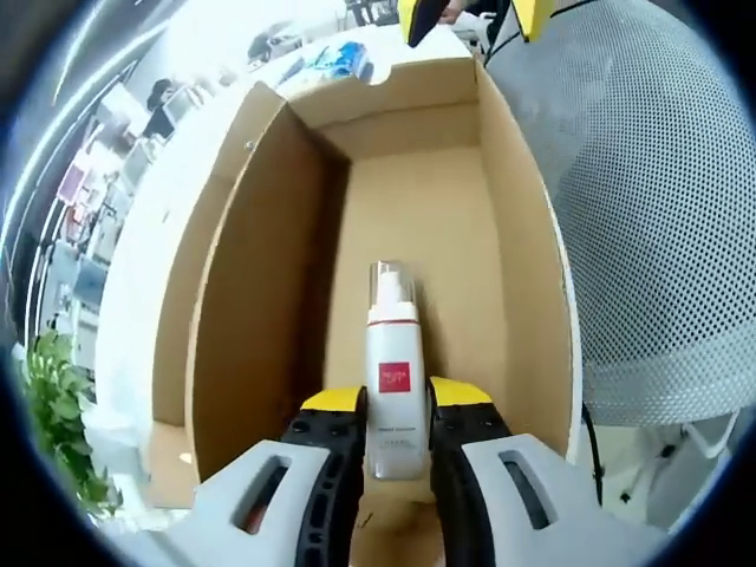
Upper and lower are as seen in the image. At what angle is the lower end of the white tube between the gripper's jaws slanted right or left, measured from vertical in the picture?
2° right
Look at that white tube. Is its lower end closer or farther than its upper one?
closer
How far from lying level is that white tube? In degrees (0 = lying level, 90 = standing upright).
12°
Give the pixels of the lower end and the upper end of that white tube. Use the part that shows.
398,479 and 390,262
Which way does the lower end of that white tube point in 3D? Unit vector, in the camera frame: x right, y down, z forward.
[0.01, 0.85, -0.52]
